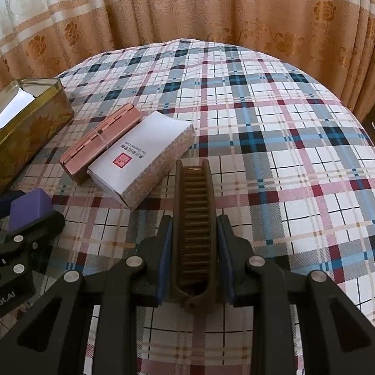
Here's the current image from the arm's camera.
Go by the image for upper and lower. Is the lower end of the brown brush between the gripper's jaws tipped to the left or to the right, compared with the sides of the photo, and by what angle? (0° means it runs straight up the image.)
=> 0°
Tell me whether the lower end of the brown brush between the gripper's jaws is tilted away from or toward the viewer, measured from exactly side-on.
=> toward
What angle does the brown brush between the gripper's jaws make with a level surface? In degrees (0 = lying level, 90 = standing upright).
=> 2°
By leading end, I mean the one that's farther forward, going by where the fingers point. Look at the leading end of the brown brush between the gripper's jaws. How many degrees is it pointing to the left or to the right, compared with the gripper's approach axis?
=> 0°
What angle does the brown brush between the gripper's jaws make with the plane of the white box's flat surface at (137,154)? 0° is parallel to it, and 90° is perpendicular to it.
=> 5°
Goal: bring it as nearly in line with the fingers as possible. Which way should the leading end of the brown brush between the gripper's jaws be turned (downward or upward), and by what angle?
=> turn it down by 33°
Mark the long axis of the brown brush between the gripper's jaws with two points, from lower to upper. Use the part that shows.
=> (193,313) and (193,160)
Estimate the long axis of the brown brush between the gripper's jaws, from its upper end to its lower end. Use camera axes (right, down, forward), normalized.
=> x=-0.02, y=0.80, z=-0.59
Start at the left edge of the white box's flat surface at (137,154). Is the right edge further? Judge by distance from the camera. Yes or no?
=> no
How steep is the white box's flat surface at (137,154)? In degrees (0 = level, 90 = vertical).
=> 6°
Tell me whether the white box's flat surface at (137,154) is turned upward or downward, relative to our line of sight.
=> up
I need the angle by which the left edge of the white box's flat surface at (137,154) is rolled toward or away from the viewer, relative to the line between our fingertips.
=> away by 4°
